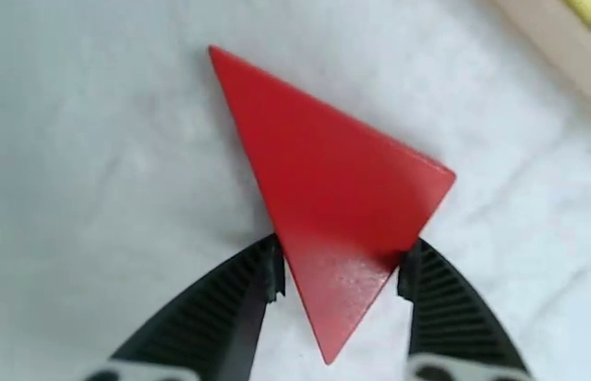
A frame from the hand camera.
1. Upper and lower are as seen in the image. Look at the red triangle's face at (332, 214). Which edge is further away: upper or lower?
the lower edge
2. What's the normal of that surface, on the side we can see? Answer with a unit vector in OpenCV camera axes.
(-0.07, 0.34, -0.94)
